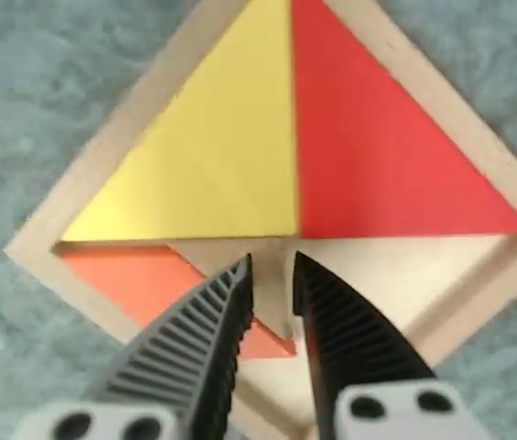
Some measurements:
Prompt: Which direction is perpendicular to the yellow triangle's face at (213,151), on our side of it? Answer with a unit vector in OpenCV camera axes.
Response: (-0.09, 0.28, -0.96)

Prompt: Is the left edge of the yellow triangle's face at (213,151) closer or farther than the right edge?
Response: farther

